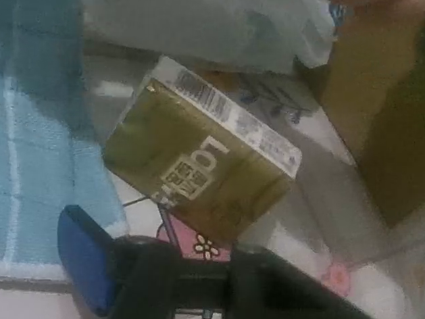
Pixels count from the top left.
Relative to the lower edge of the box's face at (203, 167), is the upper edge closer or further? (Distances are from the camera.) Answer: Closer.
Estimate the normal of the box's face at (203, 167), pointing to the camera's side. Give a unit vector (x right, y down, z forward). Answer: (-0.16, 0.63, -0.76)
